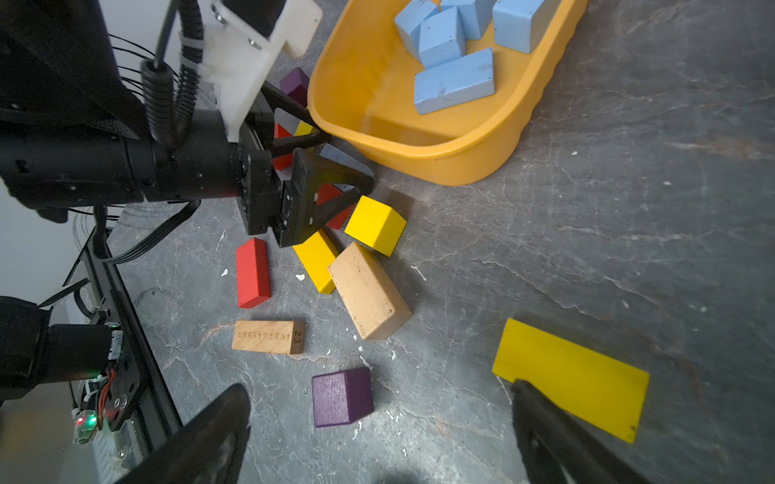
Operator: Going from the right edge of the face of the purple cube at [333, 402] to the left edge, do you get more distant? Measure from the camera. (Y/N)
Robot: Y
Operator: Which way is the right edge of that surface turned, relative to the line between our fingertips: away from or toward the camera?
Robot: Toward
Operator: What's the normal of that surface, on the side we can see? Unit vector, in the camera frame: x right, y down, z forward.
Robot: [-0.44, -0.27, -0.86]
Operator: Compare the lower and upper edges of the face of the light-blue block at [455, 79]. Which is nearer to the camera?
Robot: Lower
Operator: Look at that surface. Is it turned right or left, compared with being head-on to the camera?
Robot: Left
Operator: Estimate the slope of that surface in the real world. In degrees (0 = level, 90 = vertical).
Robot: 2 degrees
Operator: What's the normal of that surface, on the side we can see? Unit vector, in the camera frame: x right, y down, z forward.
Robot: [-0.47, -0.29, -0.84]
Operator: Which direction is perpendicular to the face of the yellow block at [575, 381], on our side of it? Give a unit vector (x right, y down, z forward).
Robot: [-0.44, -0.27, -0.86]
